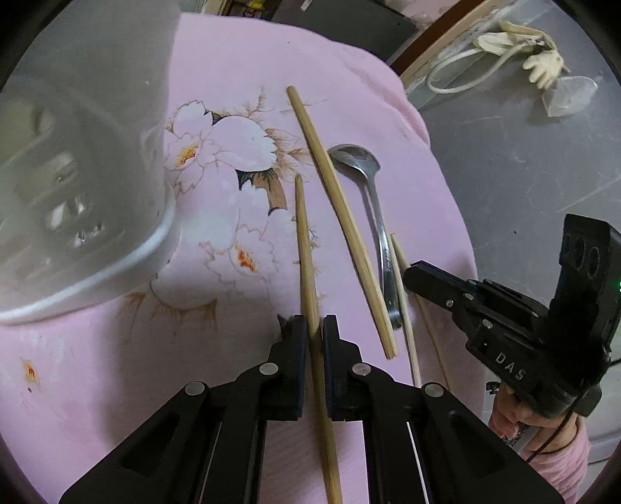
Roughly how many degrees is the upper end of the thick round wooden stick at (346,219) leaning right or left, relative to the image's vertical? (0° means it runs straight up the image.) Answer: 21° left.
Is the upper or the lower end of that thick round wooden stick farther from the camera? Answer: Upper.
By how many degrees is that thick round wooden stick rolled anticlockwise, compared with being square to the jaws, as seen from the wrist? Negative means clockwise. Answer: 20
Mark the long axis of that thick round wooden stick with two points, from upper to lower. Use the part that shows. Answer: (287,87) and (392,357)
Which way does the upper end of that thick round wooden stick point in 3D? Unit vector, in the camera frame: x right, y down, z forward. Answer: x=-0.31, y=-0.93, z=0.18
